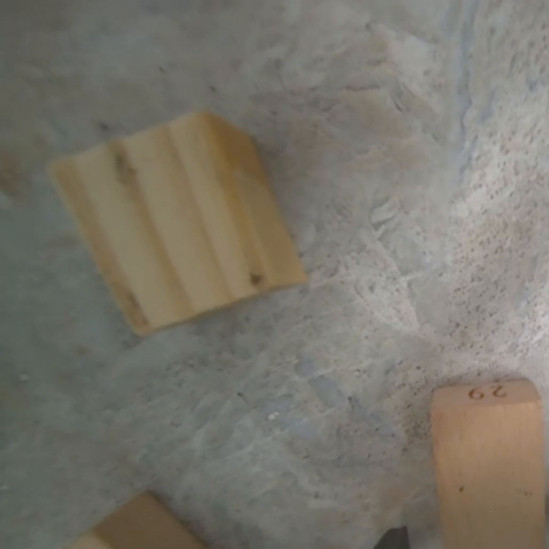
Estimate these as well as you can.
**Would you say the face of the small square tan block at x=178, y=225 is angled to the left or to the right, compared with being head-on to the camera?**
to the left

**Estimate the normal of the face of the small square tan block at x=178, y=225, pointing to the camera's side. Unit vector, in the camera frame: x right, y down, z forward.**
[-0.44, 0.08, -0.90]

